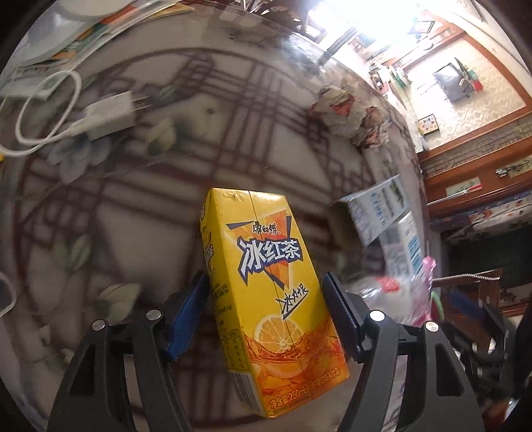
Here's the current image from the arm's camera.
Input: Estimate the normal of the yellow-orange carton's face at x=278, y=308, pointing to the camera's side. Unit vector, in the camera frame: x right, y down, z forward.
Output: x=0.42, y=-0.52, z=-0.74
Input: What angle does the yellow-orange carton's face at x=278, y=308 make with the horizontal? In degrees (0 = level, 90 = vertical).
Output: 17°
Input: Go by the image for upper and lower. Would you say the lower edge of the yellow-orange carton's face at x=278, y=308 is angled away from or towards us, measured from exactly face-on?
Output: towards us
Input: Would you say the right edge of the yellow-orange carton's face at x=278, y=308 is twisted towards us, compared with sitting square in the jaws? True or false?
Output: false
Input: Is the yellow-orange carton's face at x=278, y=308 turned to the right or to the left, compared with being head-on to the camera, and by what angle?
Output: 29° to the right
